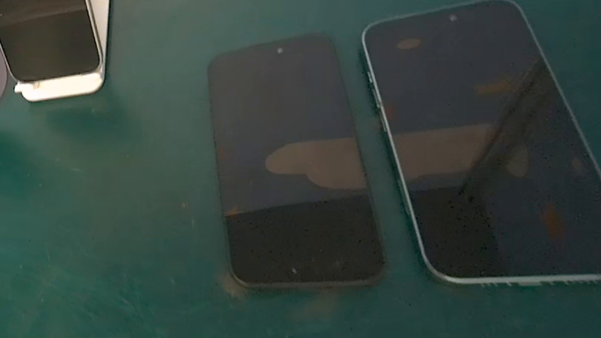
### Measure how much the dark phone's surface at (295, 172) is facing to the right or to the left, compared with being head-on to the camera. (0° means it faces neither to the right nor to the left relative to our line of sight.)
Right by 4°.

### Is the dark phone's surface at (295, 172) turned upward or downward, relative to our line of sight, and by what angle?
Up by 27°.

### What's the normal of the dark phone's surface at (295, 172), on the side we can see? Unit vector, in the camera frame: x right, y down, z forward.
x=0.06, y=-0.46, z=-0.89

